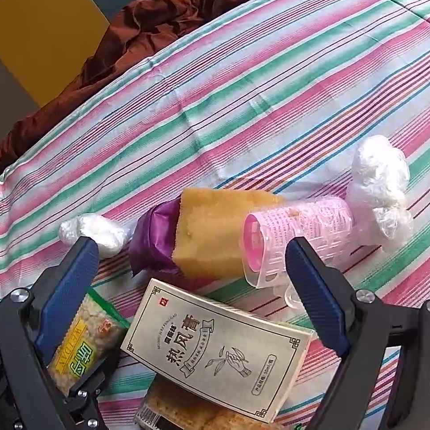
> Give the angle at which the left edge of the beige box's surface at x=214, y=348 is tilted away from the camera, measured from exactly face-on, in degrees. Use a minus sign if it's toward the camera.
21
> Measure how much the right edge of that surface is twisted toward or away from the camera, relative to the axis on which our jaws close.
25° toward the camera
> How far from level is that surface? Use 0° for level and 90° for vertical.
2°
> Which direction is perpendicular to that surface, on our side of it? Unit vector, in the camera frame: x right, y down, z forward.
(-0.36, -0.38, -0.85)
